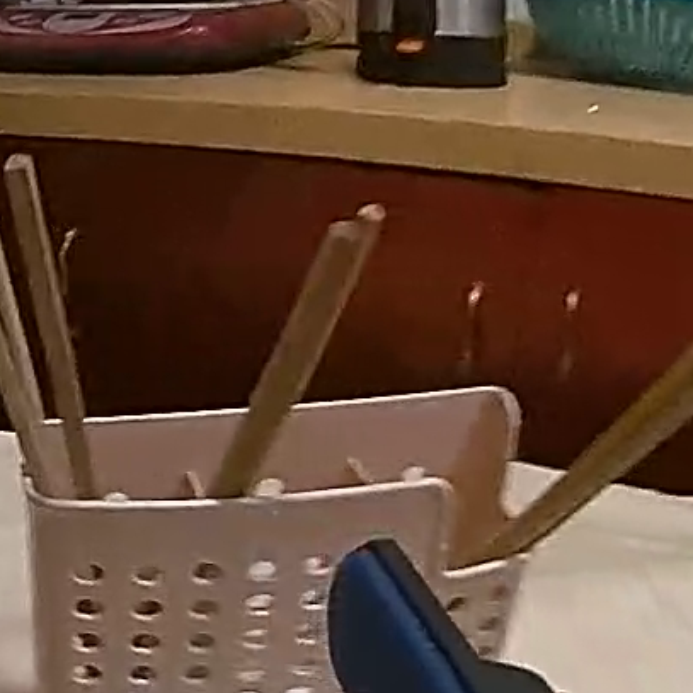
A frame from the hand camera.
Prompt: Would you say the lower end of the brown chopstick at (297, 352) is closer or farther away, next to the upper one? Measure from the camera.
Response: farther away

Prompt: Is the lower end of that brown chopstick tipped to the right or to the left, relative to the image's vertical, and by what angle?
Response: 26° left

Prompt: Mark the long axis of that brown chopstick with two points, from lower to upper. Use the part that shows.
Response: (222, 501) and (367, 200)

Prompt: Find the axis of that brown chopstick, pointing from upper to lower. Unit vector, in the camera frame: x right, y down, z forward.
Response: (-0.40, 0.78, 0.48)

